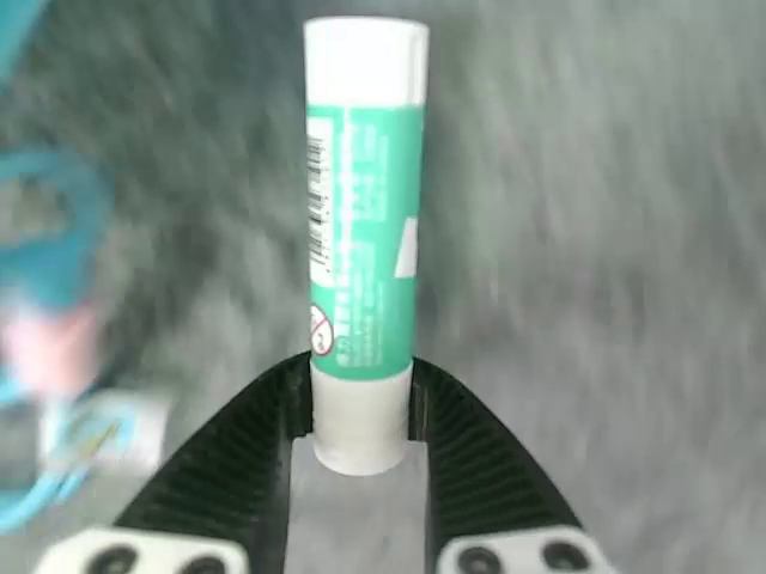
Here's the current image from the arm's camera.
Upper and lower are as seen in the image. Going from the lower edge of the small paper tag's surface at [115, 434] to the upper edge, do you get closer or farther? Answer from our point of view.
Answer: Closer
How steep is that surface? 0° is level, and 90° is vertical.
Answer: 2°
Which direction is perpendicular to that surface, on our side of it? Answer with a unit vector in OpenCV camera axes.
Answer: [-0.01, 0.49, -0.87]
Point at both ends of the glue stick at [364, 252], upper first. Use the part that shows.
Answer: [368, 17] and [360, 475]
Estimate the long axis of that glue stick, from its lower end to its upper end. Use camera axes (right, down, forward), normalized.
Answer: [0.03, -0.91, -0.41]
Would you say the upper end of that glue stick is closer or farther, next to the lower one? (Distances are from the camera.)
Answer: Closer
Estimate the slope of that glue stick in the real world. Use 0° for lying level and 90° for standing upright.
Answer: 5°
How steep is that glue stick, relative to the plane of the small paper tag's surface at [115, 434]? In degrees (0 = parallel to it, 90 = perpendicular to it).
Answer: 5°
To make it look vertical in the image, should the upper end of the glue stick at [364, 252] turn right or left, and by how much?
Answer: Turn it 1° left
